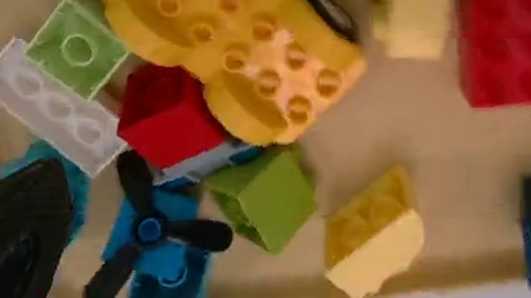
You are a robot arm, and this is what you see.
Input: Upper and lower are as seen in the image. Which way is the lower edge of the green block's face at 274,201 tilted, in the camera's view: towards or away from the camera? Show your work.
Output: Normal (right, down, forward): (0.55, 0.19, -0.82)
Result: Away
